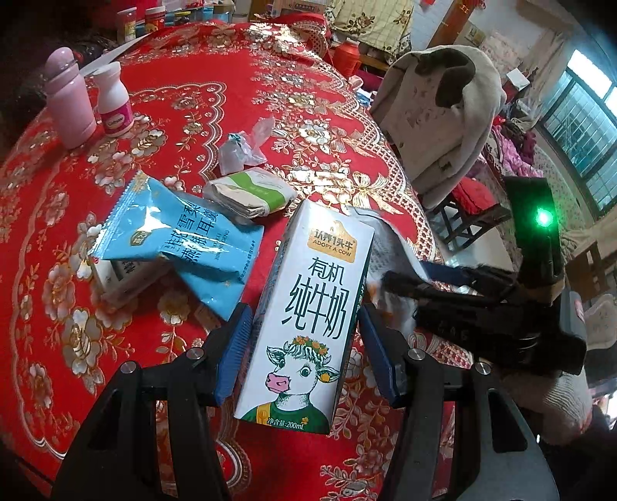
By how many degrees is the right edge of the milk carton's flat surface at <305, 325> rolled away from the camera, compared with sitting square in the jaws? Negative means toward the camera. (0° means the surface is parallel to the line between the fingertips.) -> 14
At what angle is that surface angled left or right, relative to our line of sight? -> 14 degrees right
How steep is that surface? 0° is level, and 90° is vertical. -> 6 degrees
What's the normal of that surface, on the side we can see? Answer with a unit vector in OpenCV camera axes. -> x=0.26, y=-0.36, z=-0.90
